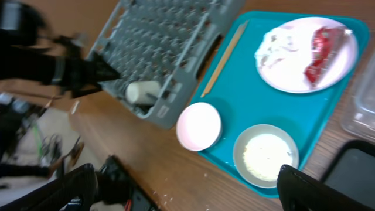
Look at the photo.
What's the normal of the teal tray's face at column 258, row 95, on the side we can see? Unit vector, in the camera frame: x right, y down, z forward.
[-0.51, -0.30, -0.80]
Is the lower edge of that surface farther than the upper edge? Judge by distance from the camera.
No.
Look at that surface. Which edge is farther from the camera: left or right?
Left.
